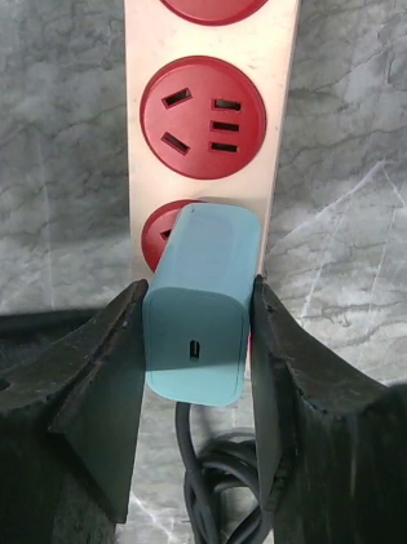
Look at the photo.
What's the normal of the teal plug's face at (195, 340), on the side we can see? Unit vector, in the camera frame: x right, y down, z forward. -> (-0.15, 0.55, -0.82)
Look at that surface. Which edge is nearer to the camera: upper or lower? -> the upper edge
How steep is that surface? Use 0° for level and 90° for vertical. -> 5°
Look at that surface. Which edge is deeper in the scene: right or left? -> the left edge
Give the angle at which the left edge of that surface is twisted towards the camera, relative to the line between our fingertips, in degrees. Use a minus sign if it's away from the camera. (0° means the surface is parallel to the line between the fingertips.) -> -7
